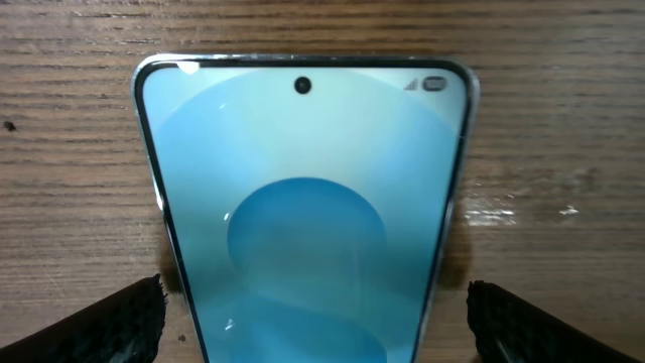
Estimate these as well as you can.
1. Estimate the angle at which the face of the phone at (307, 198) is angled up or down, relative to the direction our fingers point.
Down by 1 degree
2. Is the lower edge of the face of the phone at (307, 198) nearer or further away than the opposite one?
Further away
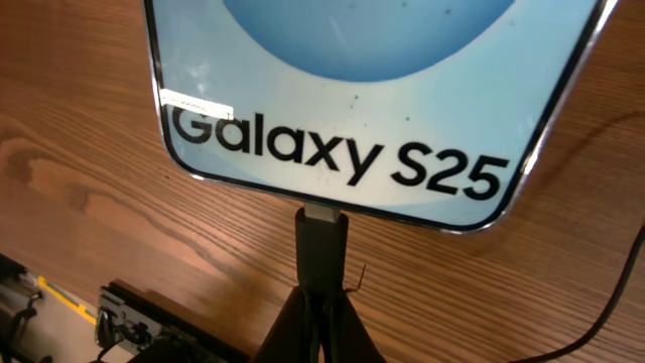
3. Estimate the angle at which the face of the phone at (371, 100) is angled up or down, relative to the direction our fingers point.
Down by 1 degree
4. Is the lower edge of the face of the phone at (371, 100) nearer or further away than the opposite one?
Further away
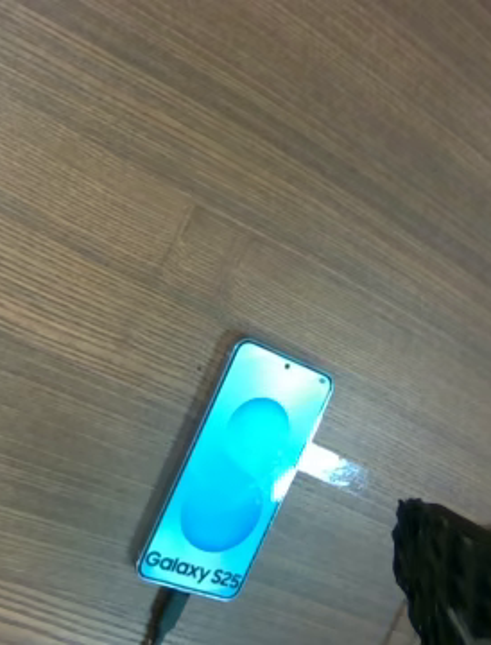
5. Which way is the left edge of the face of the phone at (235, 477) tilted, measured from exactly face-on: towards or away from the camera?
Towards
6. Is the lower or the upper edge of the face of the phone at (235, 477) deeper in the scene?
Lower
